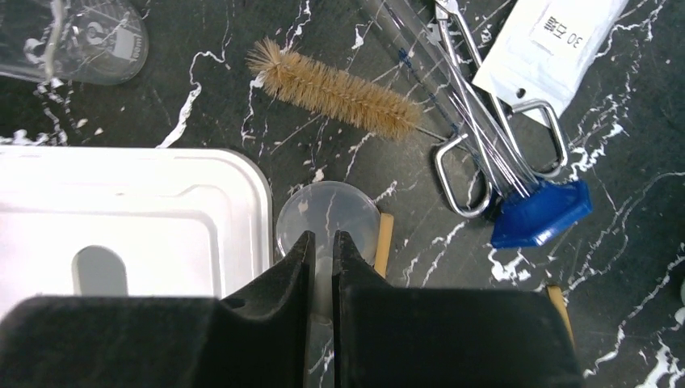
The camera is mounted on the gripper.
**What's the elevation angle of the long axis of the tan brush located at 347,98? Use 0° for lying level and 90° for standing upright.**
5 degrees

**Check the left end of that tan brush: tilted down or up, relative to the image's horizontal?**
up

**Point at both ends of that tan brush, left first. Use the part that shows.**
245,60 and 445,135

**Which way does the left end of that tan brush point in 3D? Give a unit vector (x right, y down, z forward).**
x=-0.94, y=-0.32, z=-0.10

